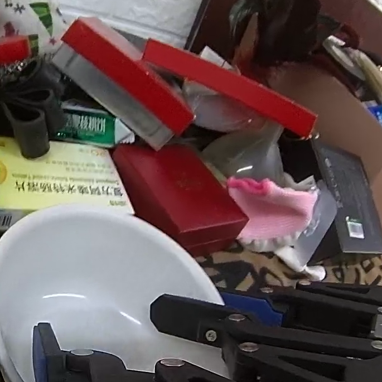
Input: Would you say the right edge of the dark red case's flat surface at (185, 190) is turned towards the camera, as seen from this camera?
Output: no
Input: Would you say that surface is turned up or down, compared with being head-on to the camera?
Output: up
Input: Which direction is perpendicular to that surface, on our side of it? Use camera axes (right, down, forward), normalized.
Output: x=0.46, y=-0.71, z=-0.54
